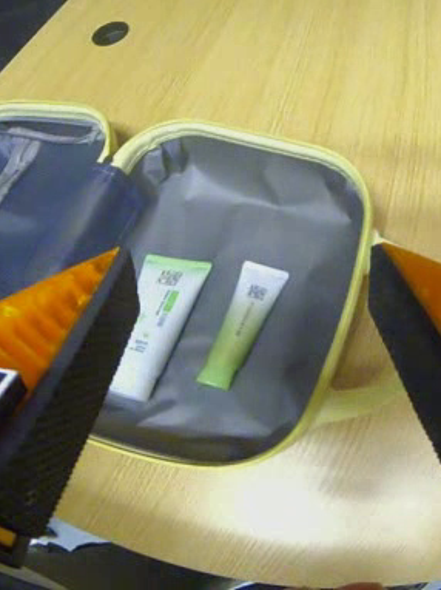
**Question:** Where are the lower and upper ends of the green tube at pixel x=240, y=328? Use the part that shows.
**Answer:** x=210, y=387 and x=269, y=266

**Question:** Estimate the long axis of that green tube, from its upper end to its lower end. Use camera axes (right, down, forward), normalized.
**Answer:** (-0.38, 0.91, -0.18)

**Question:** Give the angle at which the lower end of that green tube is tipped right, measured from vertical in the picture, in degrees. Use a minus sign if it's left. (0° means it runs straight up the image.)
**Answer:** -26

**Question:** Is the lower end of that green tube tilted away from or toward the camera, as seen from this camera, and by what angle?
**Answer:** Toward by 7°

